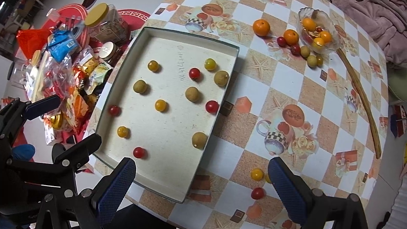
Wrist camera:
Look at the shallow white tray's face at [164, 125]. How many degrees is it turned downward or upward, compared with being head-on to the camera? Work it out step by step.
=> Normal (right, down, forward): [-0.07, -0.15, -0.99]
Result: 5 deg up.
